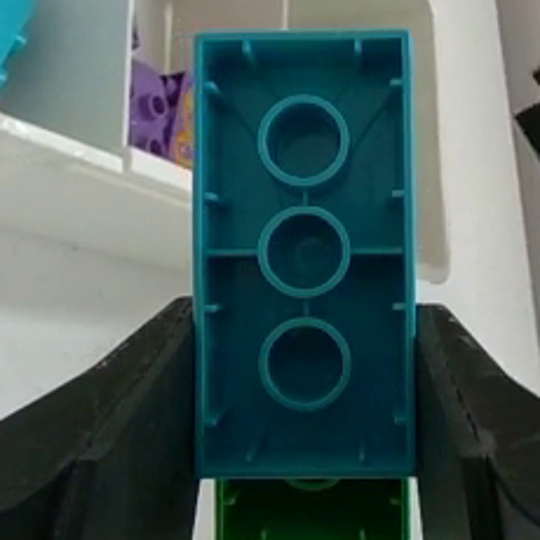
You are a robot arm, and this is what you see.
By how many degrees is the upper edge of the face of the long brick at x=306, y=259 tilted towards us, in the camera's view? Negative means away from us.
-7
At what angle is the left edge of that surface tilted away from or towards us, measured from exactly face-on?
Away from us by 6 degrees
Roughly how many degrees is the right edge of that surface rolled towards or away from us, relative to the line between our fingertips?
Towards us by 2 degrees
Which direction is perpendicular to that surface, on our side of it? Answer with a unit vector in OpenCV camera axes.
x=-0.14, y=-0.11, z=-0.98
